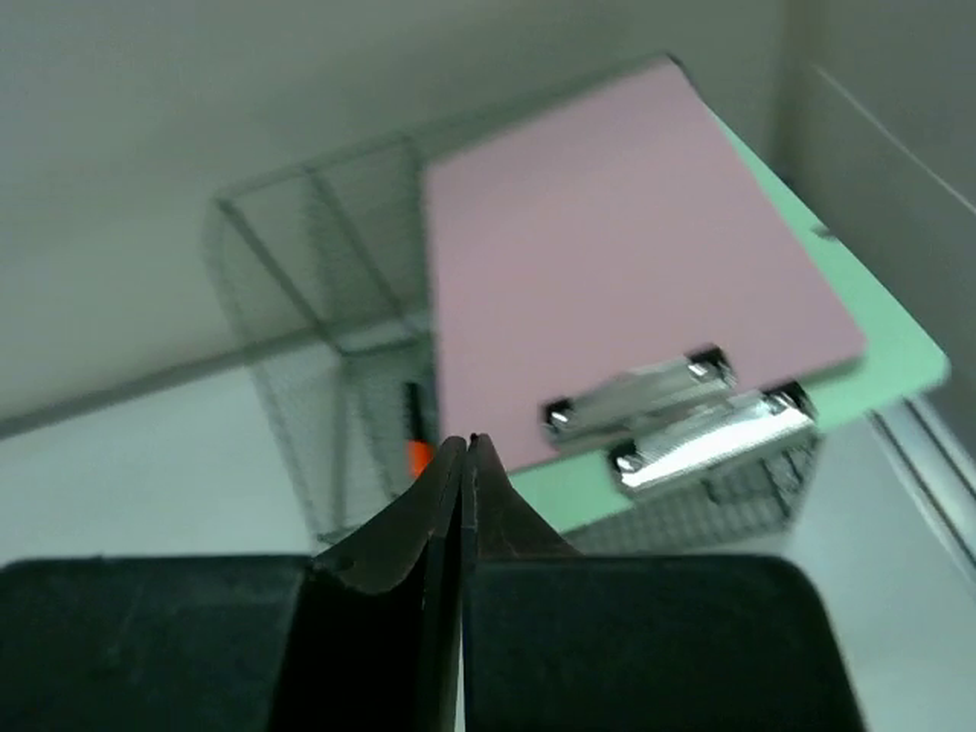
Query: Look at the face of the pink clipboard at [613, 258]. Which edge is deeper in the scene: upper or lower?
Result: upper
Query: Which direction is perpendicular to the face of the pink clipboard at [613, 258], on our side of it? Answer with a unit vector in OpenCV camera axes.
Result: (-0.38, -0.57, -0.73)
